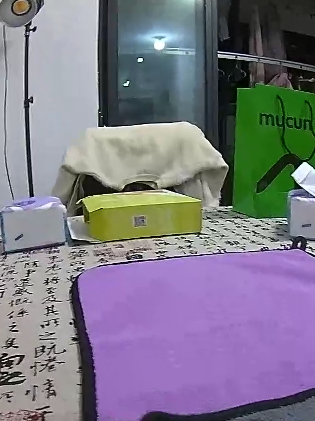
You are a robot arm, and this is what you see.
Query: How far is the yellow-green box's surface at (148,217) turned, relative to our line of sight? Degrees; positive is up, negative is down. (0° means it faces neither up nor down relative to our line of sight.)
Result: -8
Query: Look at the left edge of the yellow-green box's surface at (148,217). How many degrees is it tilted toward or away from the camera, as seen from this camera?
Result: toward the camera by 13°
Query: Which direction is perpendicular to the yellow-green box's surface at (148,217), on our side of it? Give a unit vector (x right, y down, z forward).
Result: [0.25, 0.12, -0.96]
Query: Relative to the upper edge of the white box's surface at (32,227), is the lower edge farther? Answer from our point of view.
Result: yes
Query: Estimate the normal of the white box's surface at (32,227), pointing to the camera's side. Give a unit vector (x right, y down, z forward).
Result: [0.29, 0.15, -0.95]
